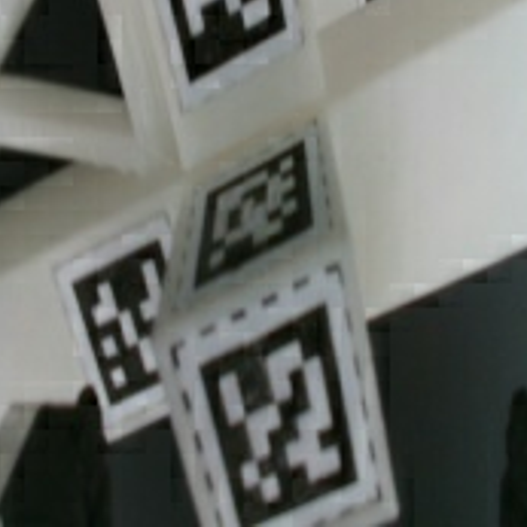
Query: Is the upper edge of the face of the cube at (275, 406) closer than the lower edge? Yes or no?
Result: Yes.
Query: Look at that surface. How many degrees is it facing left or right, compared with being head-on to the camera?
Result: Right by 2°.
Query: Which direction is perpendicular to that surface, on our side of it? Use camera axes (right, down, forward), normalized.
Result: [0.01, 0.49, -0.87]
